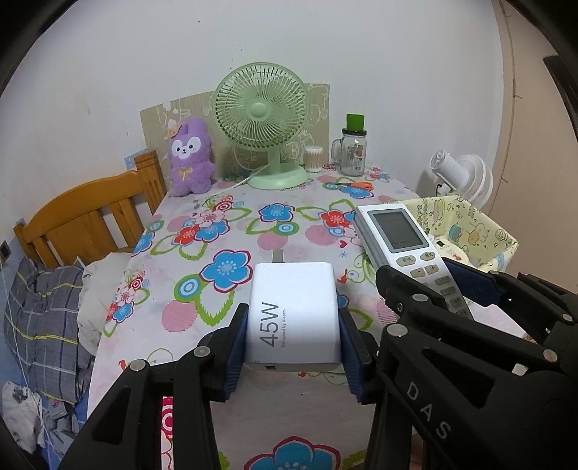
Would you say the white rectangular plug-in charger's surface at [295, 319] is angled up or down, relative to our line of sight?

Up

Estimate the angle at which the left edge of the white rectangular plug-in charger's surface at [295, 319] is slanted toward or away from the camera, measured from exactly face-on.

Away by 1 degree

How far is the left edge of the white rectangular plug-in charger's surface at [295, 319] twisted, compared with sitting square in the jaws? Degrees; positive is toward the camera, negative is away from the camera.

-2

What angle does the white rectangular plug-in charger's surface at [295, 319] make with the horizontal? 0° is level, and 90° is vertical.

12 degrees

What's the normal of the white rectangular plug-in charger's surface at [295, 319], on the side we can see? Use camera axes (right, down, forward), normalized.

x=-0.03, y=-0.67, z=-0.74

